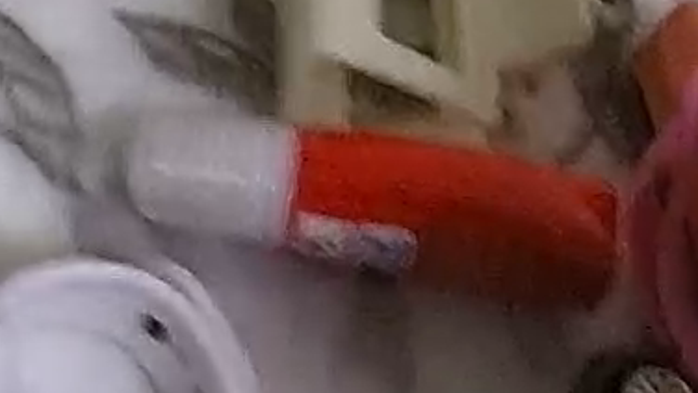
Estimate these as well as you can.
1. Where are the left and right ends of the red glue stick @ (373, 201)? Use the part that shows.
(126, 165) and (617, 252)
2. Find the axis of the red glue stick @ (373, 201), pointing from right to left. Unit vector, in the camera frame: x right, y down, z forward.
(-0.98, -0.15, -0.09)
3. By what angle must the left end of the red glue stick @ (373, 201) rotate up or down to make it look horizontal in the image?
Turn it 10° down.
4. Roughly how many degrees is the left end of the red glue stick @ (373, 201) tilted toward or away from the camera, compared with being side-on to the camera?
7° toward.
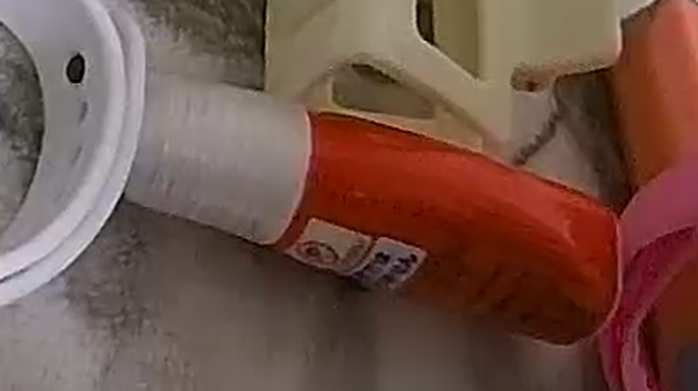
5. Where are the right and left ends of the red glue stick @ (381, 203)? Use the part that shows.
(618, 282) and (137, 135)
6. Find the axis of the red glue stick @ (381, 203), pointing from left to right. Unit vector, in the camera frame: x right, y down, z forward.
(0.91, 0.25, 0.34)
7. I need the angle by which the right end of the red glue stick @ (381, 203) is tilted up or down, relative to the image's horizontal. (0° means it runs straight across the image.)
17° down.
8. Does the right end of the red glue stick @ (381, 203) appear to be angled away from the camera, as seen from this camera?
Yes.
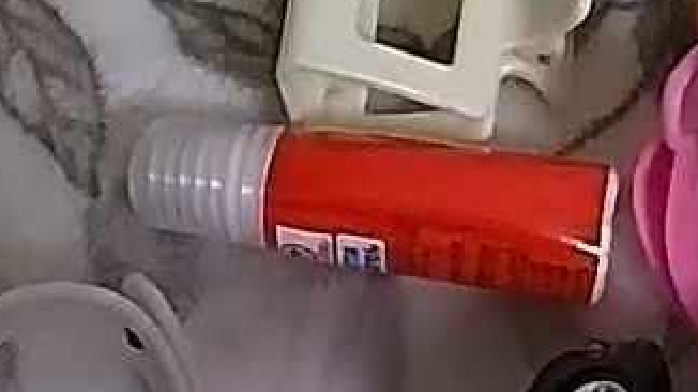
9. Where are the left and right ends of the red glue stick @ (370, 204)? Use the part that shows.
(128, 163) and (611, 246)
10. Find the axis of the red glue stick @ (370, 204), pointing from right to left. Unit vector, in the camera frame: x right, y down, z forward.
(-0.97, -0.16, 0.19)
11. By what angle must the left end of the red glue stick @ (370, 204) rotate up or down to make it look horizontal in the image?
Turn it 10° down.
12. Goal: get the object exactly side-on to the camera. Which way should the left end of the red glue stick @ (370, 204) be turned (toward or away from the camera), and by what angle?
Turn it 10° toward the camera.
